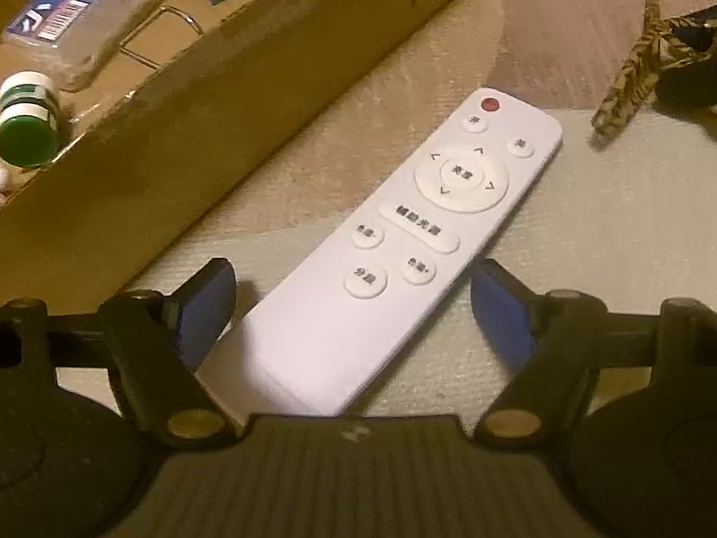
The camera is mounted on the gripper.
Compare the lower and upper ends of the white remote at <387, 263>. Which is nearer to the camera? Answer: Lower
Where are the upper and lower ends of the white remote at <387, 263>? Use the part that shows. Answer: <532, 98> and <233, 420>
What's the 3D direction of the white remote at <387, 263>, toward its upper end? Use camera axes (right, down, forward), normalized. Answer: (0.65, -0.68, 0.35)
